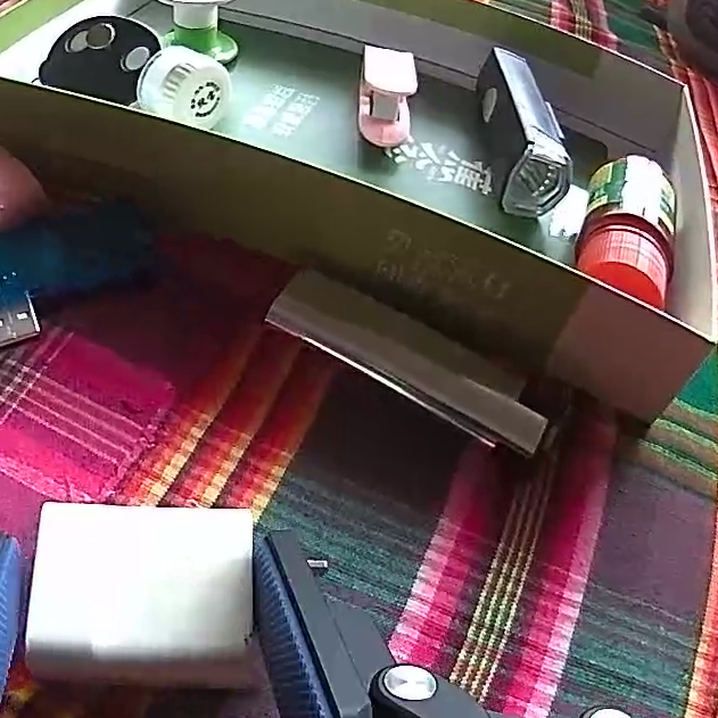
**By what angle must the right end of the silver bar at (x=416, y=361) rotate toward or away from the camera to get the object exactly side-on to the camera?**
turn it 7 deg away from the camera

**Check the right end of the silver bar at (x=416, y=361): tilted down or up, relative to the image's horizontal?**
down

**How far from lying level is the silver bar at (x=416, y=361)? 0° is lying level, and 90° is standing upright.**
0 deg

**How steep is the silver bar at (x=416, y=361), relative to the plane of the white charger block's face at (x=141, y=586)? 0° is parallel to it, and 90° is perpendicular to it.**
3 deg

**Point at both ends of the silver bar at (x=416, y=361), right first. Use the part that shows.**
(x=548, y=441) and (x=281, y=285)

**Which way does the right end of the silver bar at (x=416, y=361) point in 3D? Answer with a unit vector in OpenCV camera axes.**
(0.86, 0.48, -0.19)

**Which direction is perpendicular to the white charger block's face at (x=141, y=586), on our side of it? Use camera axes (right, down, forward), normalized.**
(0.25, -0.62, -0.75)

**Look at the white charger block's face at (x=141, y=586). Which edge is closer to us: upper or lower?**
lower

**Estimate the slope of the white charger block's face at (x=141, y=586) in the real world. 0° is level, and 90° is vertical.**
4 deg

